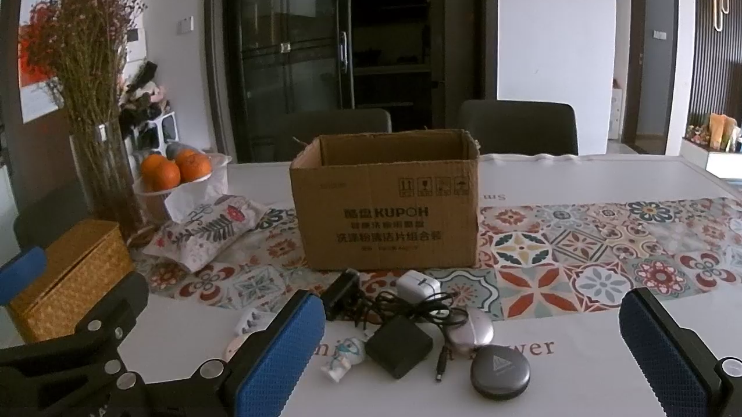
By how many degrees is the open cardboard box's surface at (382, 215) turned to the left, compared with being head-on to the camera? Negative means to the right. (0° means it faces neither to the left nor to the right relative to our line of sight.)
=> 6
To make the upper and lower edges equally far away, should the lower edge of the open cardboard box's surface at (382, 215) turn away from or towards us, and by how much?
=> Turn it towards us by 29 degrees
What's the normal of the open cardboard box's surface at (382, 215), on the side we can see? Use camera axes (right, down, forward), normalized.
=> (-0.12, 0.46, -0.88)
